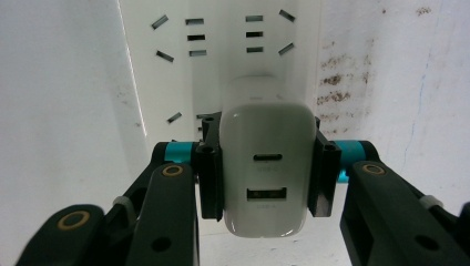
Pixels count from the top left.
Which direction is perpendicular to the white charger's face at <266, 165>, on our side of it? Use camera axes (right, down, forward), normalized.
(0.05, 0.31, -0.95)

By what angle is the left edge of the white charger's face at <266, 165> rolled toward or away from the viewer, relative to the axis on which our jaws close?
2 deg toward.

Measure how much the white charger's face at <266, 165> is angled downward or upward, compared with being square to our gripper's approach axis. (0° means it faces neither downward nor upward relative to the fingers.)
0 deg.

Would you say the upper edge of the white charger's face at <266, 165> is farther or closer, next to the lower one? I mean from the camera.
Closer.

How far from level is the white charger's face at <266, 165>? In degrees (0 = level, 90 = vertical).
5 deg.

